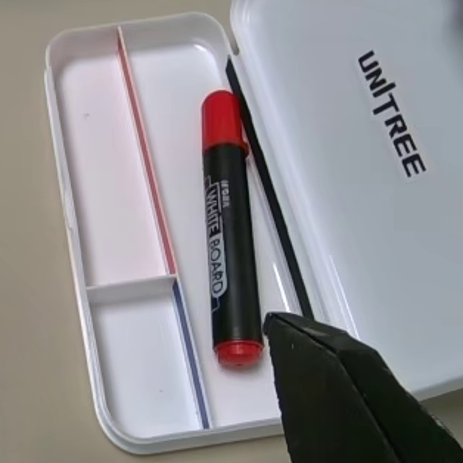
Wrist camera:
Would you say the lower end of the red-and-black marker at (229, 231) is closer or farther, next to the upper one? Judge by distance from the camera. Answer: Closer.
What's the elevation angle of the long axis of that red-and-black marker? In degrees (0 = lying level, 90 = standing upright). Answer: 0 degrees.
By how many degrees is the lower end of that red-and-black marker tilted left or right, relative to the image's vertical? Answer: 5 degrees right.
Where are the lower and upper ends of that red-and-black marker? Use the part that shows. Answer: (240, 366) and (218, 90)
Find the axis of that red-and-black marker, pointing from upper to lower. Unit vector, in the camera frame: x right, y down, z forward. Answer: [0.08, 0.88, -0.46]
